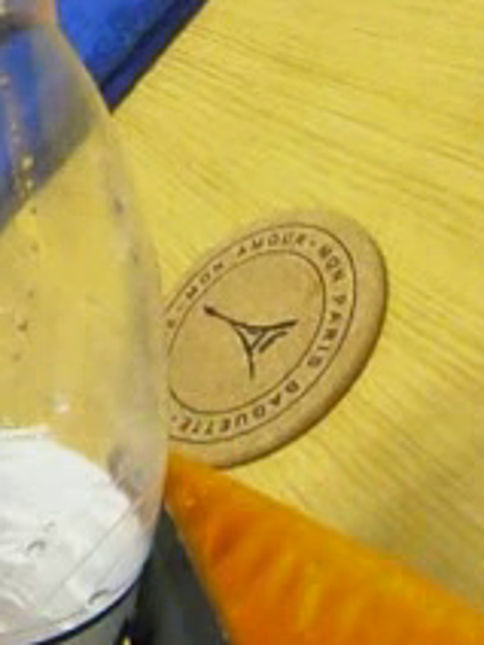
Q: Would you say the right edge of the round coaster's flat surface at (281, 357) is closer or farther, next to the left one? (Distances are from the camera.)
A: closer
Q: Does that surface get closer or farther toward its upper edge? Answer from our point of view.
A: farther
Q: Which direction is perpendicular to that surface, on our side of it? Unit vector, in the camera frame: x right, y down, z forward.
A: x=-0.61, y=-0.49, z=-0.62
